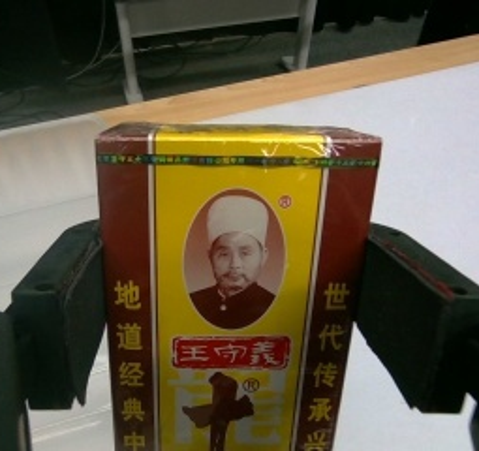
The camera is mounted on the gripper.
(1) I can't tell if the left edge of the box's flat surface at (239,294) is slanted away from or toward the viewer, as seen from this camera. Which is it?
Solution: Toward the viewer
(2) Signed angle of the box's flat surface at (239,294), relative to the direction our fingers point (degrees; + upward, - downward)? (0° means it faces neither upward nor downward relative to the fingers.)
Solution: 3
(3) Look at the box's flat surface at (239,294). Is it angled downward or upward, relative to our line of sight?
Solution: Downward
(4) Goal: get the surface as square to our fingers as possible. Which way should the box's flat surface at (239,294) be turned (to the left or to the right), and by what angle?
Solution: Turn it to the left by 1°
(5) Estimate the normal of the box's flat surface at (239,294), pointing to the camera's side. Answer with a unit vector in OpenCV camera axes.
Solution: x=0.13, y=0.26, z=-0.96
